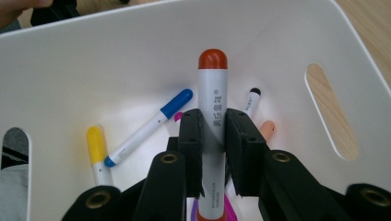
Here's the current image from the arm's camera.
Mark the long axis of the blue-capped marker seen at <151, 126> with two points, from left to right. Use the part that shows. <106, 166> and <191, 90>
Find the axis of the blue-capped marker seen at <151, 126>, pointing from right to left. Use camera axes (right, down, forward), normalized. x=-0.74, y=0.67, z=-0.11
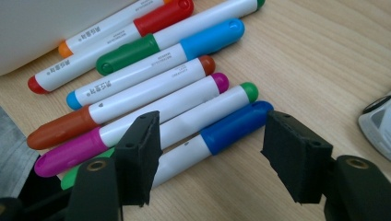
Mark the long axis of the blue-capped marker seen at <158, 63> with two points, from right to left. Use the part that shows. <243, 24> and <68, 104>
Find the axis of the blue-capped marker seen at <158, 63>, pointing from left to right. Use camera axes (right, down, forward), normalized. x=0.90, y=-0.43, z=0.05
